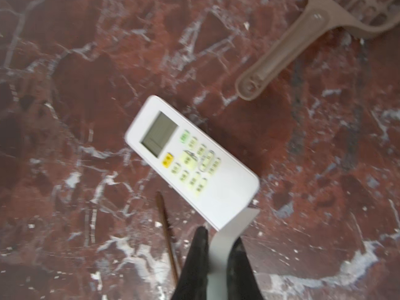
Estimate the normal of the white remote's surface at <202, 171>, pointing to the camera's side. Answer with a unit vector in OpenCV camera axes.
[-0.35, 0.01, -0.94]

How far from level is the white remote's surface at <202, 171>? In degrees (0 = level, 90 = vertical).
1°

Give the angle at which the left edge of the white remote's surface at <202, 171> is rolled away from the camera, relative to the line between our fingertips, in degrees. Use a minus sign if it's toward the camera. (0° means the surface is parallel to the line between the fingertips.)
17

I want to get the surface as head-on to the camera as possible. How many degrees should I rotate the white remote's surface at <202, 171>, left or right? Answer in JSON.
{"turn": "right", "degrees": 20}

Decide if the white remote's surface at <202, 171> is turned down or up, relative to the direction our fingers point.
Up

